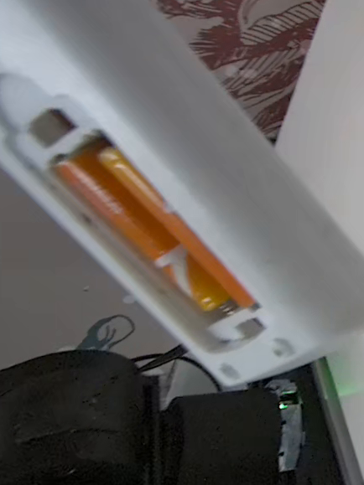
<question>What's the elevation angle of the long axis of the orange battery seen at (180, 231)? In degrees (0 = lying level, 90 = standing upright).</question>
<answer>45 degrees</answer>
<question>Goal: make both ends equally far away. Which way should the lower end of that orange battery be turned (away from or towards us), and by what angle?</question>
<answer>turn it 5 degrees towards us</answer>
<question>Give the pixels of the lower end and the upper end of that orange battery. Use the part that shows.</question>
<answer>(251, 307) and (101, 147)</answer>
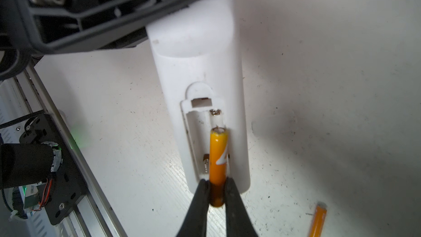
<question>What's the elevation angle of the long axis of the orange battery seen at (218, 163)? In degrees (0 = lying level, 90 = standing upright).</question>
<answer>23 degrees</answer>
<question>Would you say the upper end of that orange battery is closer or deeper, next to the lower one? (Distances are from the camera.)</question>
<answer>closer</answer>
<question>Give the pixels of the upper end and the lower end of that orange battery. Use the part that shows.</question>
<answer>(218, 127) and (217, 207)</answer>
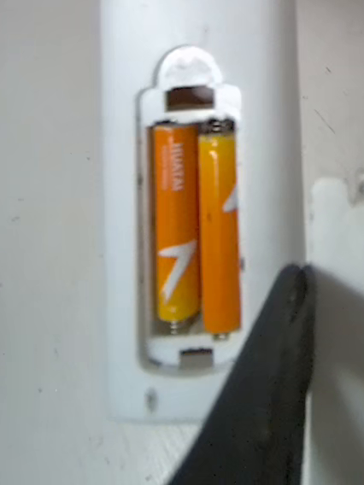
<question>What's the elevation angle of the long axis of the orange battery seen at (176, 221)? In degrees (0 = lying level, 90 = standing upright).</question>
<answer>34 degrees</answer>
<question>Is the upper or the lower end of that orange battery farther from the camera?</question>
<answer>lower</answer>
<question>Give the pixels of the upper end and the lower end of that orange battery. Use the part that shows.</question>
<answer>(172, 121) and (180, 331)</answer>
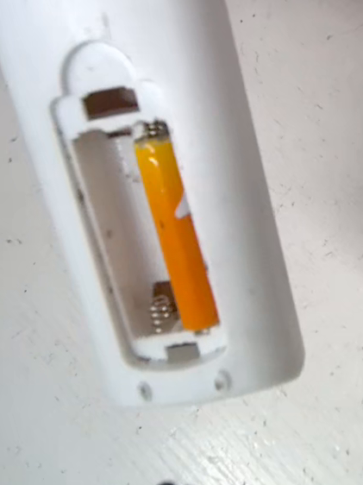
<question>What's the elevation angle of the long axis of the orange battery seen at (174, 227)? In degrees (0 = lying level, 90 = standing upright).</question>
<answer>33 degrees</answer>
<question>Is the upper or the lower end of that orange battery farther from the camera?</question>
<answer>lower</answer>
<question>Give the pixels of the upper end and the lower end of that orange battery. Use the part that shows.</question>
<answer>(145, 123) and (203, 330)</answer>
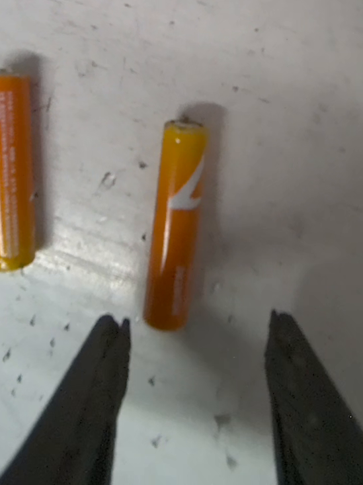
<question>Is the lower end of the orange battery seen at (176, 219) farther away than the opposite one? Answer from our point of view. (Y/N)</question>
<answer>Y</answer>
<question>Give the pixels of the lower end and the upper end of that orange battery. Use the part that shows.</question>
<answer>(165, 330) and (186, 121)</answer>
